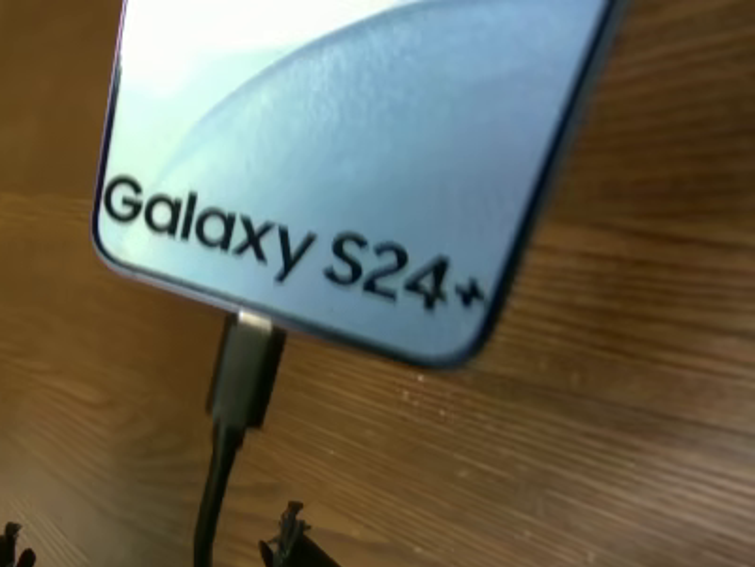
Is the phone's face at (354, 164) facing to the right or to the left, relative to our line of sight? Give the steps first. Normal (right, down, forward): (-0.12, 0.10, -0.99)
Result: Left
